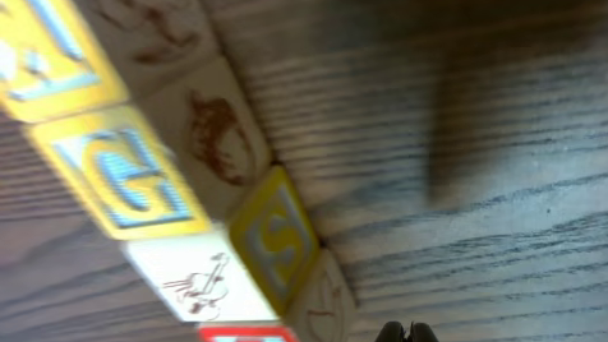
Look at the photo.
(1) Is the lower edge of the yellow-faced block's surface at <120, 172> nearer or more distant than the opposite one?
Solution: More distant.
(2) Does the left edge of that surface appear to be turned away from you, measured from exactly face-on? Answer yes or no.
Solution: Yes.
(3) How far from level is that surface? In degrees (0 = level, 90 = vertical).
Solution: 2°.
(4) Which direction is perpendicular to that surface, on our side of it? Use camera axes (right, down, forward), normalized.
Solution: x=-0.35, y=0.51, z=-0.79
